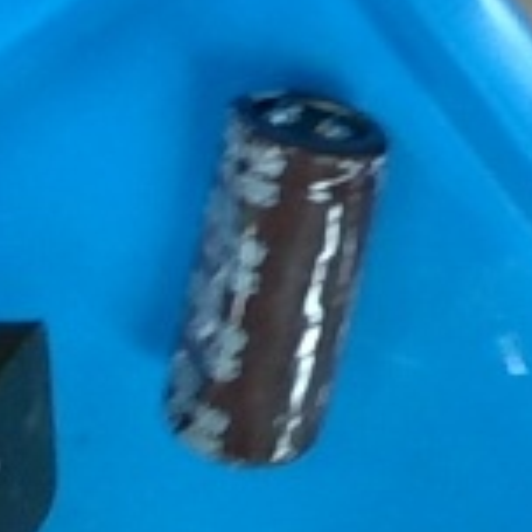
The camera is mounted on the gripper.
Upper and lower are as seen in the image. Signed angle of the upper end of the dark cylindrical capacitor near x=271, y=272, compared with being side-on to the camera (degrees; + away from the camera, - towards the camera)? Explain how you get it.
Ends: upper x=310, y=95; lower x=229, y=462
Axis, lower to upper (right, down, forward): (0.18, -0.89, -0.42)
Result: -25
